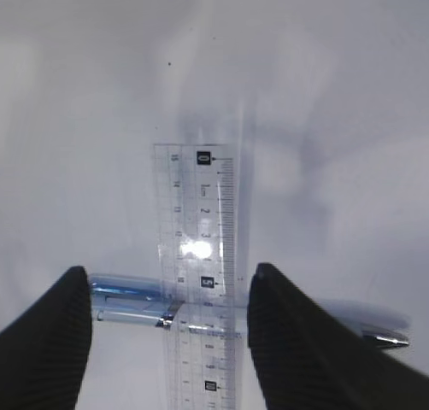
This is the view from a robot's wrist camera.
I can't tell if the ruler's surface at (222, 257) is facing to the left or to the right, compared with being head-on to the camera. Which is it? left
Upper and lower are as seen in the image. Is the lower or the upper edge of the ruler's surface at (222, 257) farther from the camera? lower
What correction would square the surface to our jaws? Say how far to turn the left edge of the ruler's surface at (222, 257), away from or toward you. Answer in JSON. {"turn": "toward", "degrees": 20}
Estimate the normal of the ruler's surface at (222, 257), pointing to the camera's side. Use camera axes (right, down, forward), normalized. x=-0.22, y=0.40, z=-0.89
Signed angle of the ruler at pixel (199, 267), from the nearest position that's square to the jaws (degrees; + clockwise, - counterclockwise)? -4
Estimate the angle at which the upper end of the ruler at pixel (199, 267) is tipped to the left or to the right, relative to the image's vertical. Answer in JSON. {"direction": "left", "degrees": 2}
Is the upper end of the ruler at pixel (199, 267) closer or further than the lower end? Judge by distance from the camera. closer
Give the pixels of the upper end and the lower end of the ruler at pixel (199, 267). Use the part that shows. (193, 143) and (205, 409)
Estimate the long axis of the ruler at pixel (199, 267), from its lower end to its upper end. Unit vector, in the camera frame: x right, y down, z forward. x=-0.02, y=-0.91, z=-0.41
